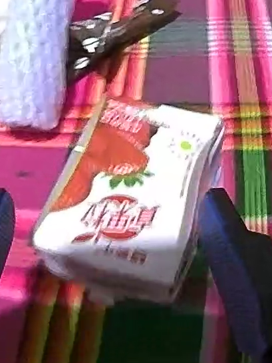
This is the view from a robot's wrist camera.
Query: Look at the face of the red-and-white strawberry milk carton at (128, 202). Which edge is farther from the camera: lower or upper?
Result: The upper edge
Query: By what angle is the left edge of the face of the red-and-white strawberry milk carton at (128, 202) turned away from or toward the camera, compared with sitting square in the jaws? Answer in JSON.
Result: {"direction": "away", "degrees": 5}
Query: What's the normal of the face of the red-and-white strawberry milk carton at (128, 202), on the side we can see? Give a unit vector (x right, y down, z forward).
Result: (-0.02, -0.56, -0.83)
